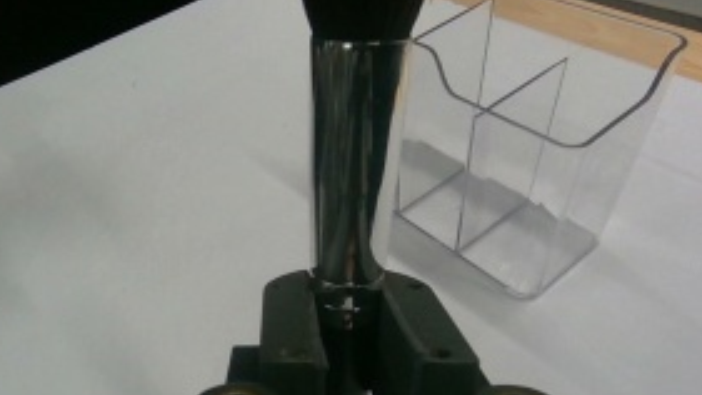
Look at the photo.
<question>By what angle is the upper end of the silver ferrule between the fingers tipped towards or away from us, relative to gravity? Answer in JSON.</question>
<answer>{"direction": "away", "degrees": 18}</answer>
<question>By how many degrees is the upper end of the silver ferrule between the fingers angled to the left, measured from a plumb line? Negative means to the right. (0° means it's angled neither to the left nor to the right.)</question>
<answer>-7</answer>
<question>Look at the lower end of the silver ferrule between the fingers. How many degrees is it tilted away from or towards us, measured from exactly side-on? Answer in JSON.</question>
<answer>{"direction": "away", "degrees": 23}</answer>
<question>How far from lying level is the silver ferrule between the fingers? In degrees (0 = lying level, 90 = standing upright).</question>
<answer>71°.</answer>
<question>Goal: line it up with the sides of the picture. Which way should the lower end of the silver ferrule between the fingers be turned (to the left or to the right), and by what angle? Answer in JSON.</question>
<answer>{"turn": "right", "degrees": 4}</answer>
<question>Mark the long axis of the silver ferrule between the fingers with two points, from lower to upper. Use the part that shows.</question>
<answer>[347, 313] and [366, 39]</answer>
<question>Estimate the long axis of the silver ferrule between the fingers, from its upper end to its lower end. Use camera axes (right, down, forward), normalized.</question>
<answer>(-0.05, 0.92, 0.40)</answer>
